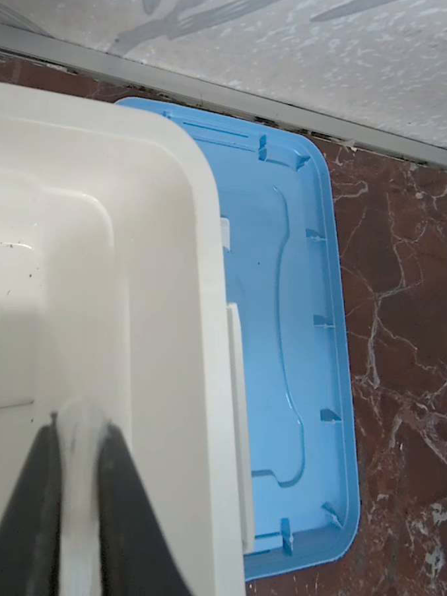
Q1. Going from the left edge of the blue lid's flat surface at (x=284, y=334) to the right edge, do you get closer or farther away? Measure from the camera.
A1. farther away

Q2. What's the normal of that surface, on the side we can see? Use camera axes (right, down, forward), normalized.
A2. [0.62, -0.03, -0.78]

